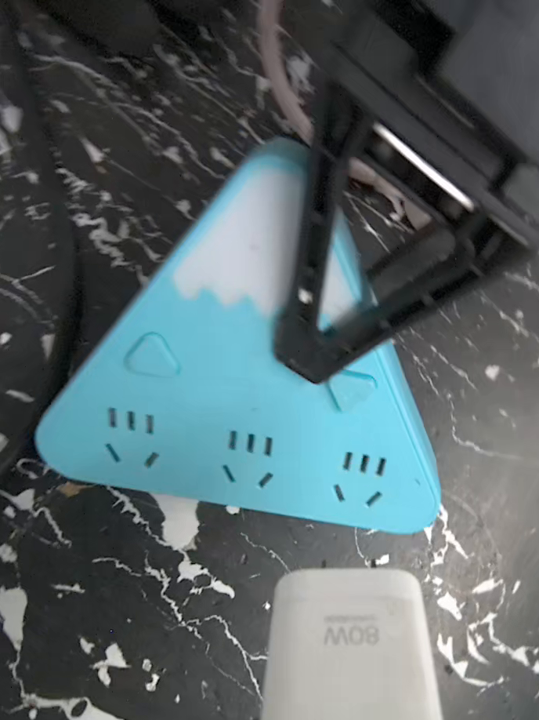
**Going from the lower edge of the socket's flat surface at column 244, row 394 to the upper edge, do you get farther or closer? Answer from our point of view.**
Closer.

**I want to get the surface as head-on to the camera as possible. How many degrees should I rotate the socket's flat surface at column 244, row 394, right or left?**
Turn it 12 degrees right.

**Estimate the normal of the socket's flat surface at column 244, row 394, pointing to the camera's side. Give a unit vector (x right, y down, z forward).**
(-0.14, 0.40, -0.91)

